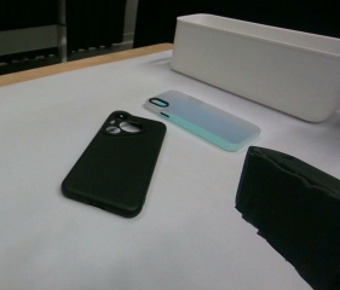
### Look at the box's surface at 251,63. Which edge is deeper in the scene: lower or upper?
lower

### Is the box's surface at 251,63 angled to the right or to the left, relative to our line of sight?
left

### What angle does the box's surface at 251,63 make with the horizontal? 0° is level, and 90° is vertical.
86°

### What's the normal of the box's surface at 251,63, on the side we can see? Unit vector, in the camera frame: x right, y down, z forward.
(-0.62, 0.39, -0.68)

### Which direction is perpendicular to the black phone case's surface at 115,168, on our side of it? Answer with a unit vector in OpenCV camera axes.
(0.23, -0.80, -0.56)

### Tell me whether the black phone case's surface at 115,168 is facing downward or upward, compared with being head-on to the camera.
up

